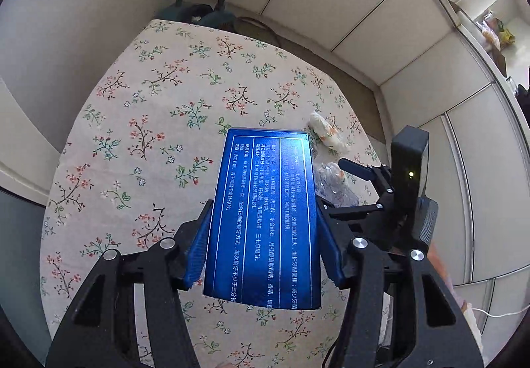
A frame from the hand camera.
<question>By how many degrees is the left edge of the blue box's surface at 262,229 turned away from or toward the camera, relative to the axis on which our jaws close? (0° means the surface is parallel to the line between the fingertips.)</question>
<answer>0 degrees</answer>
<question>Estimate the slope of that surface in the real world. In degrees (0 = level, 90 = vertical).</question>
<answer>29 degrees</answer>
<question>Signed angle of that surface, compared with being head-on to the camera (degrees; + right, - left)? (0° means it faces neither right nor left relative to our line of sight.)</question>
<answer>0</answer>
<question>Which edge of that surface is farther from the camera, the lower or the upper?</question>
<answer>the upper edge</answer>
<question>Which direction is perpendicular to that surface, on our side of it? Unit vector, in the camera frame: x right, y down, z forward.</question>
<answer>[0.01, -0.49, -0.87]</answer>
